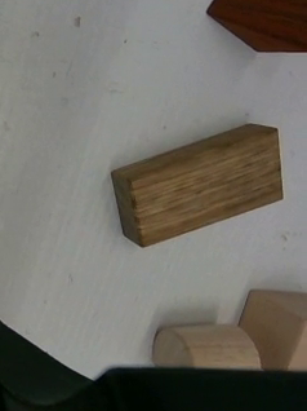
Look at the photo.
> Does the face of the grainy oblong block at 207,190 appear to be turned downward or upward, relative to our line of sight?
down
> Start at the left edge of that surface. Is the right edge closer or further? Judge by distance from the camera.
further
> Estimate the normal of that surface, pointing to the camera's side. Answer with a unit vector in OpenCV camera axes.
[0.49, 0.26, -0.84]
